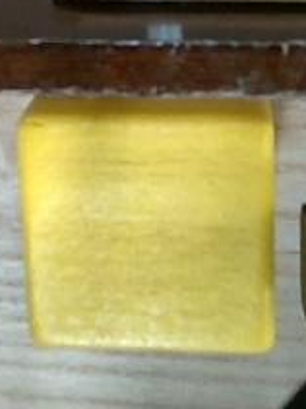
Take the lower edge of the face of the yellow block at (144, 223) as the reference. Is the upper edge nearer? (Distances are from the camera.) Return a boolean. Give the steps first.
Normal (right, down, forward): [-0.09, 0.49, -0.87]
Result: true

